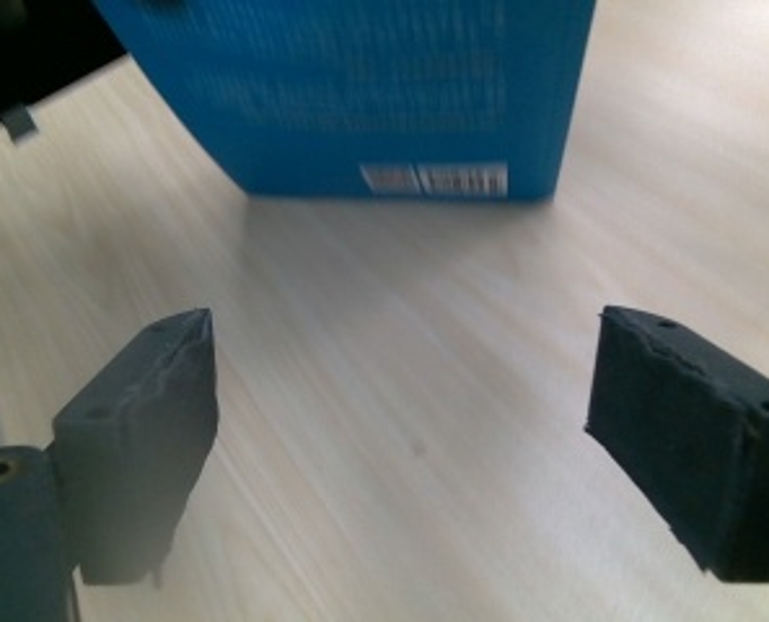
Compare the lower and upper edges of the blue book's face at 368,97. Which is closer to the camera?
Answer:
the upper edge
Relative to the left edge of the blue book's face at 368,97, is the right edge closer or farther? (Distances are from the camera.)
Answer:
closer
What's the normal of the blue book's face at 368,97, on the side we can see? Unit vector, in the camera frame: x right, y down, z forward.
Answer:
x=-0.15, y=0.93, z=-0.35
